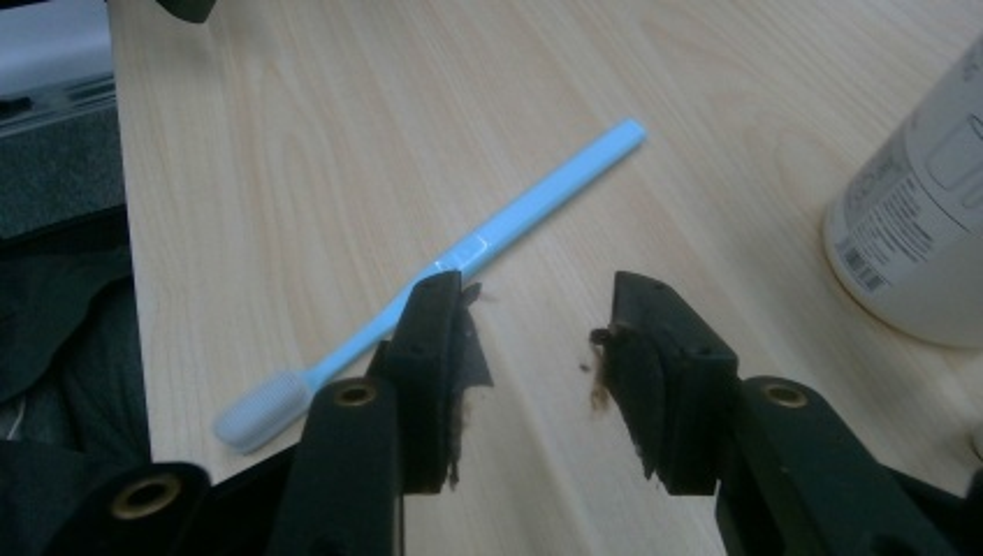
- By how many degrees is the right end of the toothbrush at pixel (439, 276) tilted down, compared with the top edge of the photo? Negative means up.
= -38
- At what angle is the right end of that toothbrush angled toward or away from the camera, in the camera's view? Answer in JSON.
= {"direction": "away", "degrees": 16}
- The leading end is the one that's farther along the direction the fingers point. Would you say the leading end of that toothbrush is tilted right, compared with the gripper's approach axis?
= Yes.
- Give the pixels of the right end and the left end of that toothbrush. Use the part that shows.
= (639, 123) and (223, 443)
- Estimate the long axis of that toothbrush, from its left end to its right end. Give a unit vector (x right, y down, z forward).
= x=0.75, y=-0.60, z=0.29
